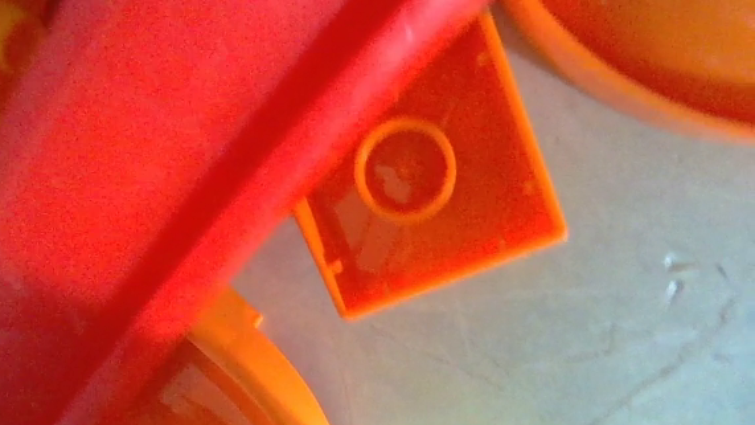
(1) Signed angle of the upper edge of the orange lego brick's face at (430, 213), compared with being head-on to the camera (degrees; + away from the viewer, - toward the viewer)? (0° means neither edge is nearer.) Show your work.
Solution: Normal (right, down, forward): x=-0.18, y=0.04, z=-0.98
Result: -2
